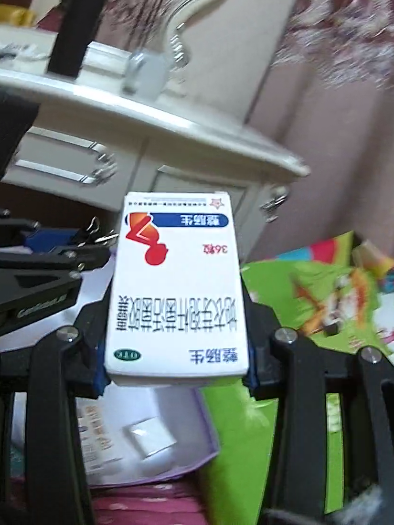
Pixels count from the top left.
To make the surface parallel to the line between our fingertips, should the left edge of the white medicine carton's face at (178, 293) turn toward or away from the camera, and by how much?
0 deg
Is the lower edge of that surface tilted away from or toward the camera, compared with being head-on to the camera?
Toward
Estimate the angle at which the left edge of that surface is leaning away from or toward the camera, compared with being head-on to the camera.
0 deg
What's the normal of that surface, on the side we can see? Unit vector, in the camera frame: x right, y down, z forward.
(0.06, -0.47, -0.88)
